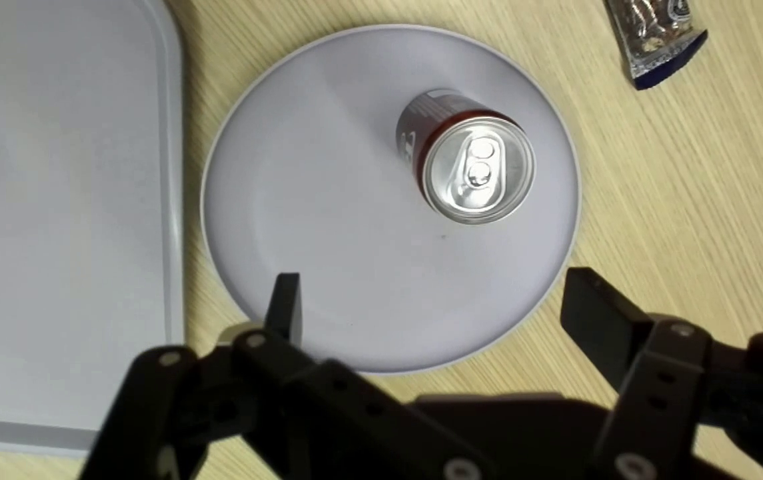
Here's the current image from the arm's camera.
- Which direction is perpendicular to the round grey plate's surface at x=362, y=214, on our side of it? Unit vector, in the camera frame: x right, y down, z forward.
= (0.06, 0.44, -0.90)
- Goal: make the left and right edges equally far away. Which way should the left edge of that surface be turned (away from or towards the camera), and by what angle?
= Turn it 2° away from the camera
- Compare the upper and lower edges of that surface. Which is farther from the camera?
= Lower
